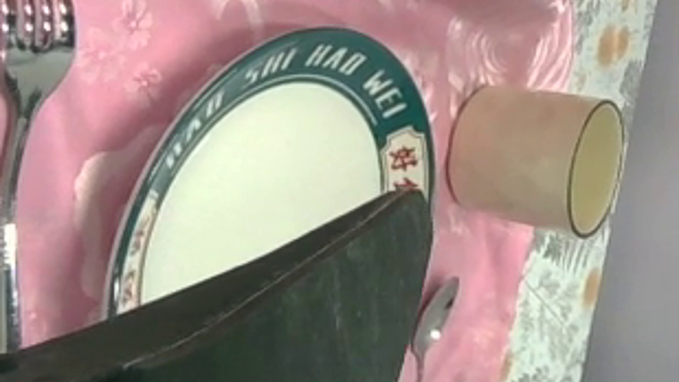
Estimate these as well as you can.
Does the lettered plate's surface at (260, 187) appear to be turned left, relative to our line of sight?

no

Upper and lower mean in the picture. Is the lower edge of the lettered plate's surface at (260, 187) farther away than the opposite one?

yes

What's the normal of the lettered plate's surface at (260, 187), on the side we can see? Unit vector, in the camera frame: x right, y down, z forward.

x=0.79, y=0.22, z=-0.56

